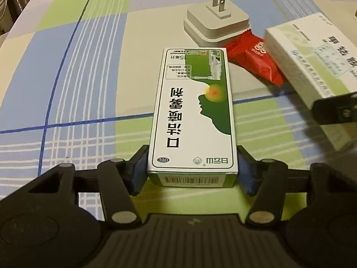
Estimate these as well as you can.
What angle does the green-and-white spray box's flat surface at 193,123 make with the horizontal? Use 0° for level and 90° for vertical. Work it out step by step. Normal (right, down, forward): (-0.06, -0.47, -0.88)
Up: (-0.06, -0.48, -0.88)
Result: 0°
